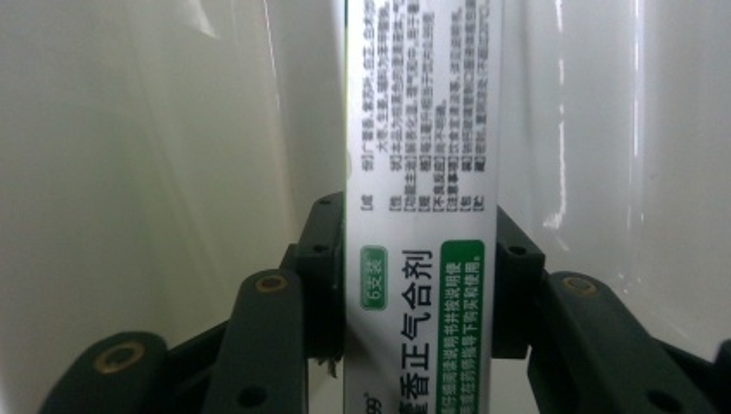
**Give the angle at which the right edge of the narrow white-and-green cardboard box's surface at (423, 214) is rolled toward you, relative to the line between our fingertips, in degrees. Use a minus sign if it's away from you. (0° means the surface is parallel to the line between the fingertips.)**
3

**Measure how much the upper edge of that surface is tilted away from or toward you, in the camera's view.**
toward by 6 degrees

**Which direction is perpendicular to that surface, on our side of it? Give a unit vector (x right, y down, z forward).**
(-0.04, 0.09, -0.99)

